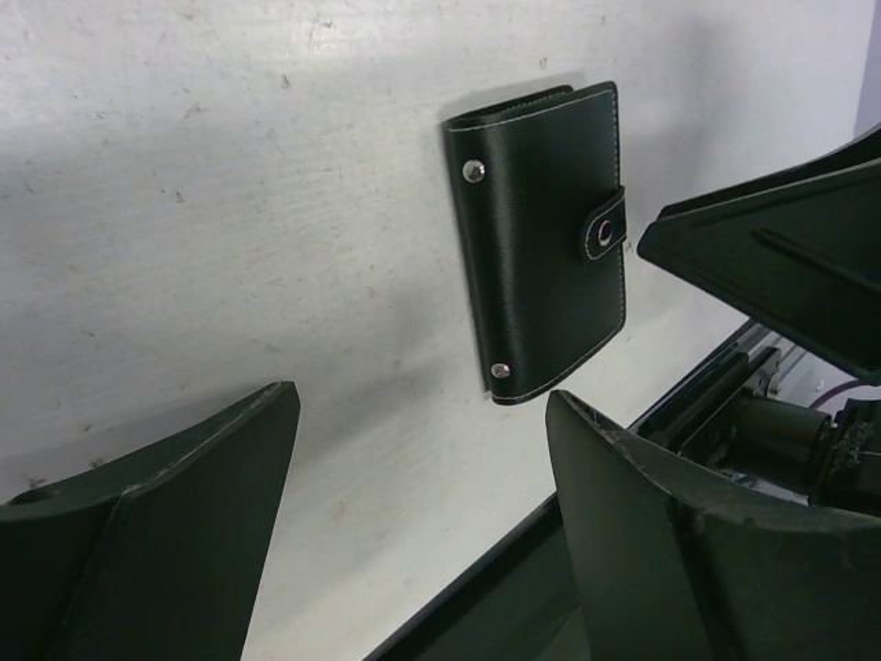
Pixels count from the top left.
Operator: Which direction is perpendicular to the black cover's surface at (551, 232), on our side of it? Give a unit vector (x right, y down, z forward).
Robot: x=0.64, y=0.24, z=-0.73
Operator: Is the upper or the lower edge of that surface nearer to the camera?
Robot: the upper edge
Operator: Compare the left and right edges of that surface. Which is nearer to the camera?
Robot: the left edge
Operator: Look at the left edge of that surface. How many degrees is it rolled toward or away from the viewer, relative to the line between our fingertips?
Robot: toward the viewer by 40°
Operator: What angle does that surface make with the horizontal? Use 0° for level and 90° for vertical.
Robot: 4°
